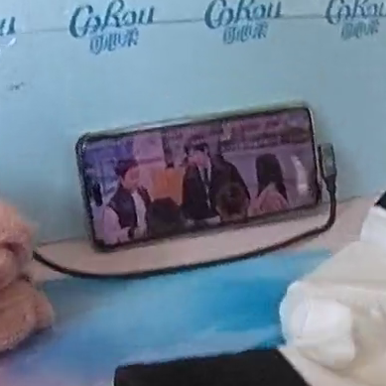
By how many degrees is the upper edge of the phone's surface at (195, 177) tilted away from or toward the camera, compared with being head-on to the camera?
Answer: 4 deg toward.
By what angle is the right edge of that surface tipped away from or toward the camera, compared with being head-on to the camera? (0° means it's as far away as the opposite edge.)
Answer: 18 deg away.
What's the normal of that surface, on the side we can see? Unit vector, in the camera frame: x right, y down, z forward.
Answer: (0.30, 0.08, -0.95)
